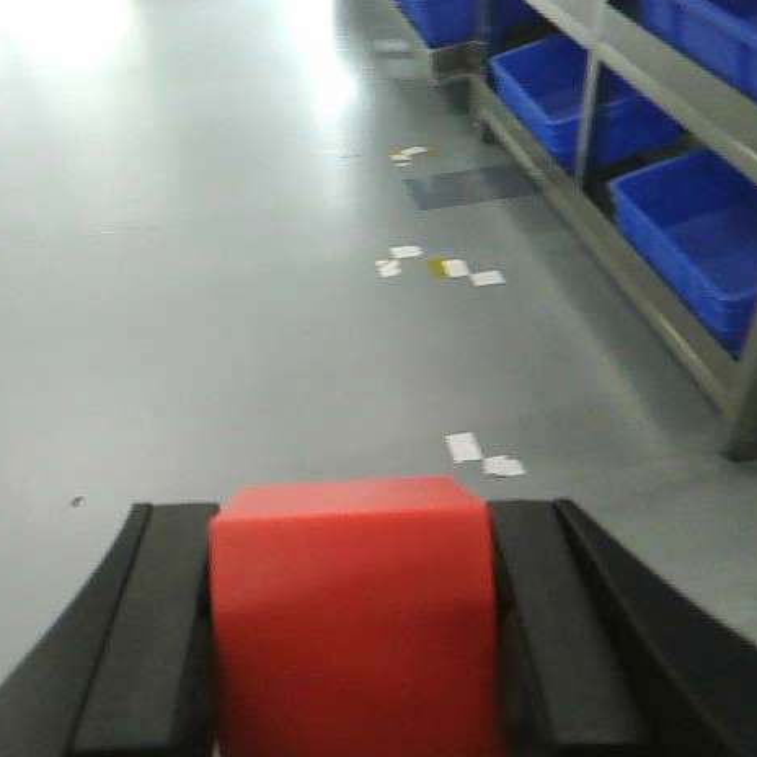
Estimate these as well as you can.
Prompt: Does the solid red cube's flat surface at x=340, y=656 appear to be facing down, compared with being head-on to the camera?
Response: yes

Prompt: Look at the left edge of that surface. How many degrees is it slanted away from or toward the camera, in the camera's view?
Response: 3 degrees toward

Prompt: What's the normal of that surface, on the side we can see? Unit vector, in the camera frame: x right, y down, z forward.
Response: x=0.08, y=0.20, z=-0.98

